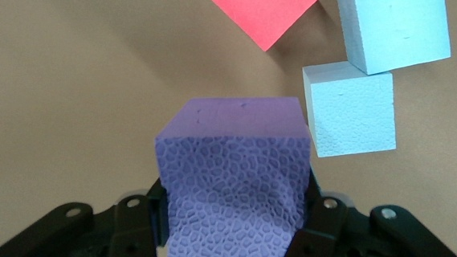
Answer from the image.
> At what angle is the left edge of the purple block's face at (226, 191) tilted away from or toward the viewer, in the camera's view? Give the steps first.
Normal (right, down, forward): [-0.11, 0.30, -0.95]
Result: Away by 7°.
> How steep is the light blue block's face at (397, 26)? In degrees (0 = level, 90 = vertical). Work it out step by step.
Normal (right, down, forward): [-0.14, 0.37, -0.92]
Up: [-0.13, 0.37, -0.92]
Result: 0°.
